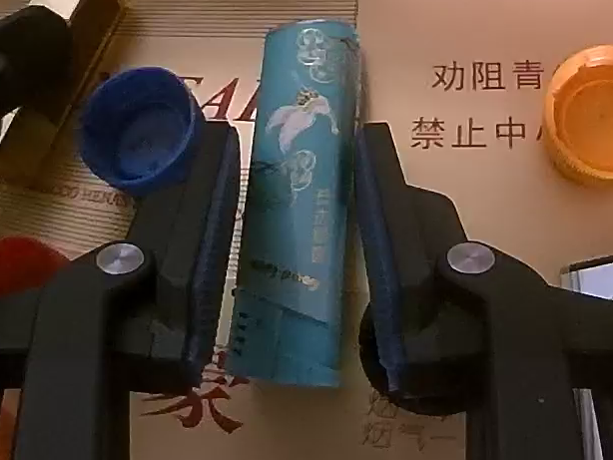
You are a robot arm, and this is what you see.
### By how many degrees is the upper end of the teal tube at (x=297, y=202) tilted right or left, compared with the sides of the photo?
4 degrees right

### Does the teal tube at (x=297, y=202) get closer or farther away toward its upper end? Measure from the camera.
farther away

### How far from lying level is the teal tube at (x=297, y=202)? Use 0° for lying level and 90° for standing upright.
1 degree

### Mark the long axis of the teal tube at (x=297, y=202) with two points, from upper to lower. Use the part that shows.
(x=310, y=17) and (x=284, y=385)

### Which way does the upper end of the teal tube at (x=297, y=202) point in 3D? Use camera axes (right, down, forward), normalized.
[0.06, -0.97, 0.22]

